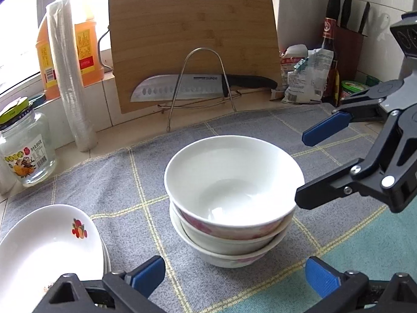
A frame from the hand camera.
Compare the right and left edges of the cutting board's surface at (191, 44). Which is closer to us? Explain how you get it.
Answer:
Normal (right, down, forward): x=0.38, y=0.20, z=-0.90
Result: the left edge
